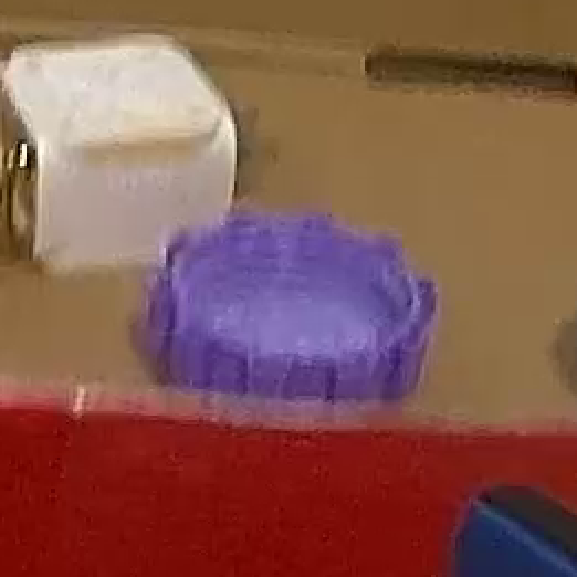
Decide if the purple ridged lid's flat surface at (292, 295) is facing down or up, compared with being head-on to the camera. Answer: up
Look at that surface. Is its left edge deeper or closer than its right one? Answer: closer
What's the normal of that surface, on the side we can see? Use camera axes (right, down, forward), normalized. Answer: x=0.09, y=-0.82, z=-0.56
